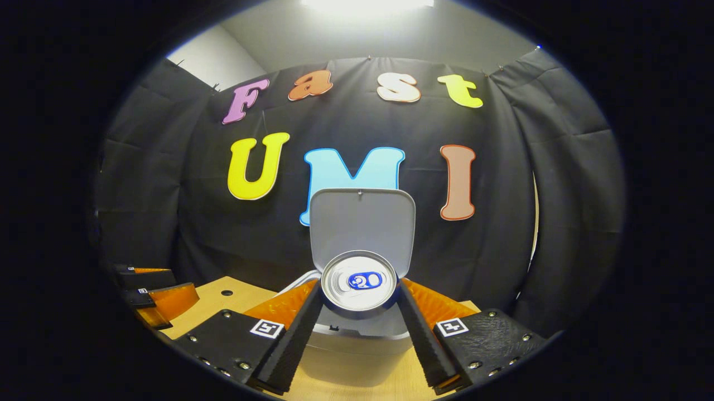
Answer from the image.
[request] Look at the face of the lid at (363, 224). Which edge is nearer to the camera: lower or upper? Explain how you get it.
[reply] Normal (right, down, forward): x=-0.19, y=0.11, z=-0.98
Result: upper
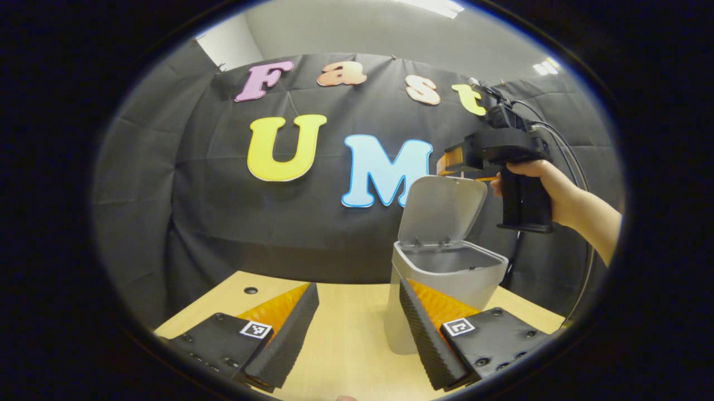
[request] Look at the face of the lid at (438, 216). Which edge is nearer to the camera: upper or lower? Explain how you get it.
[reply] Normal (right, down, forward): x=0.08, y=0.38, z=-0.92
Result: upper
